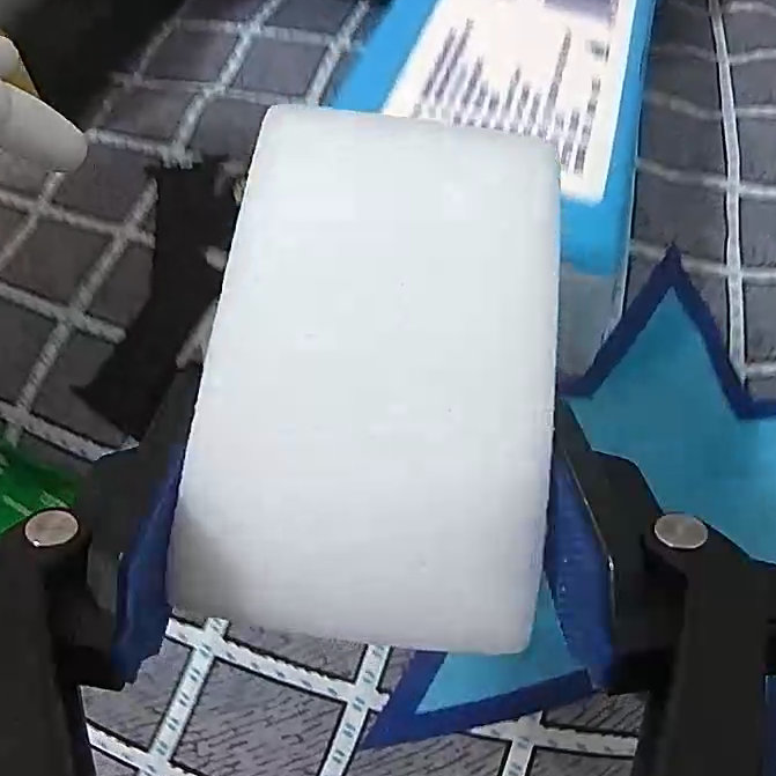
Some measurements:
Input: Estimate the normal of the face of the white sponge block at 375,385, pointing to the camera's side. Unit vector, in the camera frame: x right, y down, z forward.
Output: (0.03, -0.22, -0.97)
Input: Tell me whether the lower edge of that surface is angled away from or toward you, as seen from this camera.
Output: Toward me.
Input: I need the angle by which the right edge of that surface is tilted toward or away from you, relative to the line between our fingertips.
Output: 0 degrees.
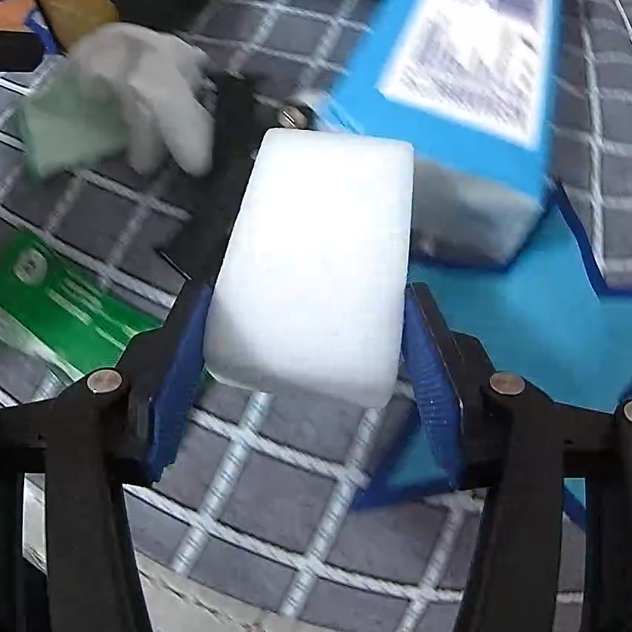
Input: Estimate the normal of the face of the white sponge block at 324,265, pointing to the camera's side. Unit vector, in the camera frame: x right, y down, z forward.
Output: (-0.01, -0.37, -0.93)
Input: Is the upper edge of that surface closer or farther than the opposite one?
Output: Farther.
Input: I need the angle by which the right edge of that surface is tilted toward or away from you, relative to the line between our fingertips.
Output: 2 degrees toward me.
